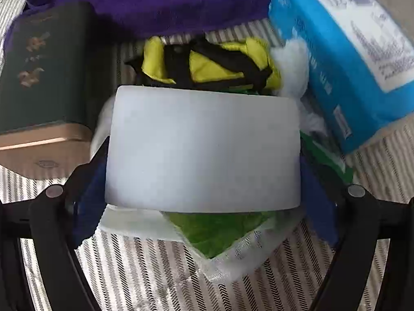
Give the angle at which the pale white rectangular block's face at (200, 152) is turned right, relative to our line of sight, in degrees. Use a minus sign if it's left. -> 5
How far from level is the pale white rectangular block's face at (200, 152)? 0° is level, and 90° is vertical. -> 13 degrees
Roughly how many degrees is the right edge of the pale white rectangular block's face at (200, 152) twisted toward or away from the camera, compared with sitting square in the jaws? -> 5 degrees away
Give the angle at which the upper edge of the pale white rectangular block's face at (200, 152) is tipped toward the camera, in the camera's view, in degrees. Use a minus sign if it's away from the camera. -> -5
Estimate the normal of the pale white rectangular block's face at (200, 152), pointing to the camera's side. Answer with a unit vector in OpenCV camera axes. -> x=0.12, y=-0.07, z=-0.99
